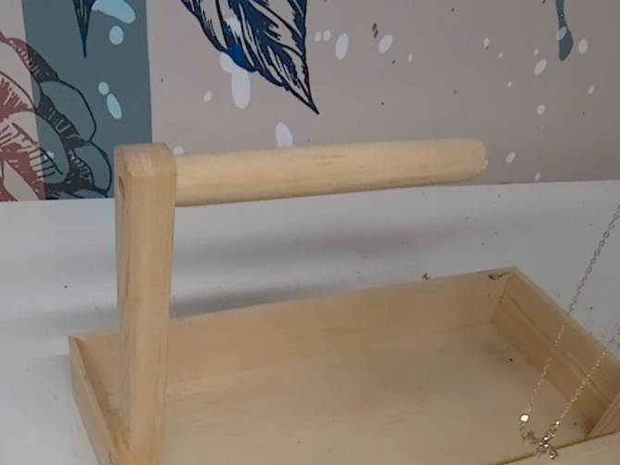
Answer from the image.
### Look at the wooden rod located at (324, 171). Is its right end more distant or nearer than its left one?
More distant.

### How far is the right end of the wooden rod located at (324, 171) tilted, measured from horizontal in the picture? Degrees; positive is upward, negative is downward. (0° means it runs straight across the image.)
5

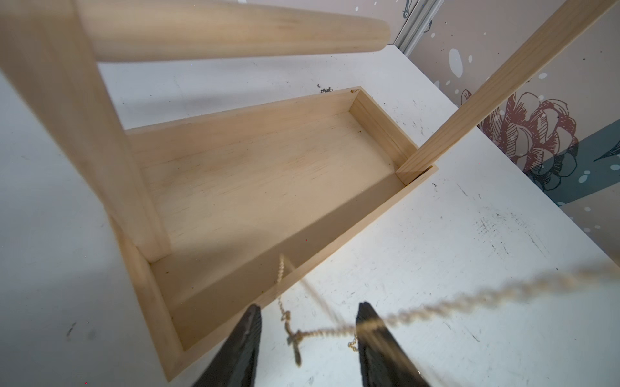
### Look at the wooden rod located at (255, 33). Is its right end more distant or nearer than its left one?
More distant.

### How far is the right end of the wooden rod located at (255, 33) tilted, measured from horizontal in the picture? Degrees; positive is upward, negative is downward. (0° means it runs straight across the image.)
1

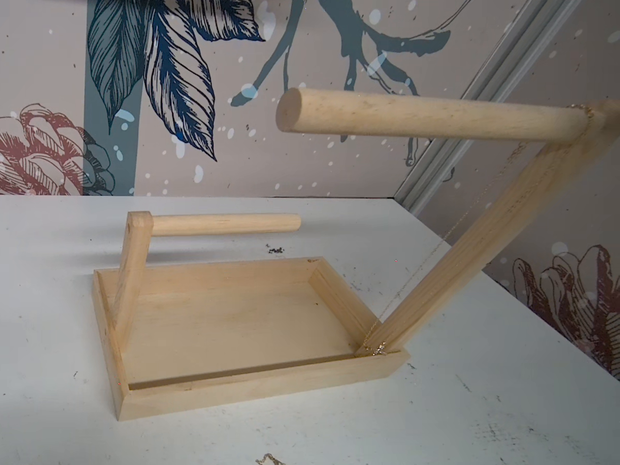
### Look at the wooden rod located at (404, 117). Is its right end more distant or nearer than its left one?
More distant.

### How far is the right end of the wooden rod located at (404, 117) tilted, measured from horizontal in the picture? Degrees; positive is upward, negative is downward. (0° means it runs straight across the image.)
-4

